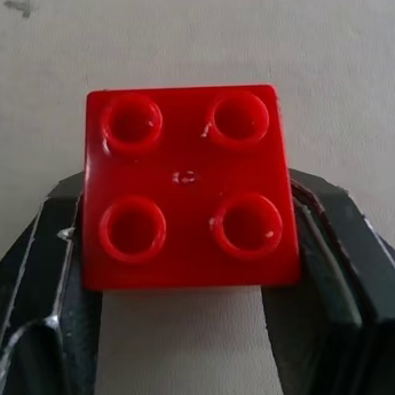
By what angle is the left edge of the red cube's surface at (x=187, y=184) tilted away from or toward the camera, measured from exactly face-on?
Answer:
2° toward the camera
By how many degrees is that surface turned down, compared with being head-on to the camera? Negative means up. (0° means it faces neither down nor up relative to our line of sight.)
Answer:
-14
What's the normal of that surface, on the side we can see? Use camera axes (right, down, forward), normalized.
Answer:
x=0.06, y=-0.22, z=-0.97
